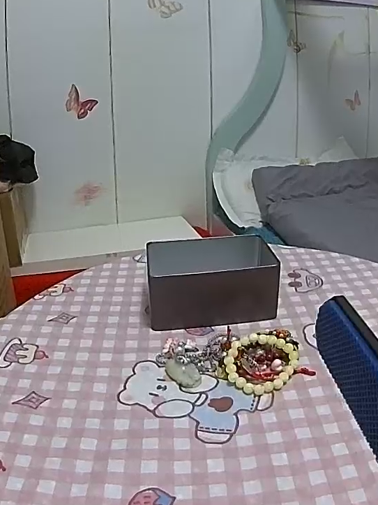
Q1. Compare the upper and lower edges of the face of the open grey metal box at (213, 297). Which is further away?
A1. lower

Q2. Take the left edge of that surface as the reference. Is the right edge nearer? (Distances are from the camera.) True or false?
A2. false

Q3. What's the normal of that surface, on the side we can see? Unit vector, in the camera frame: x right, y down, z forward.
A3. [0.12, 0.38, -0.92]

